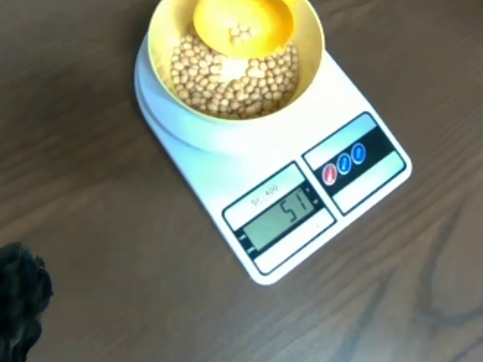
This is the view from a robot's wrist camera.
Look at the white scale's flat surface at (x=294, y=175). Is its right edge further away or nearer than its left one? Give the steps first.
Normal (right, down, forward): [0.10, -0.15, -0.98]
Result: Further away.
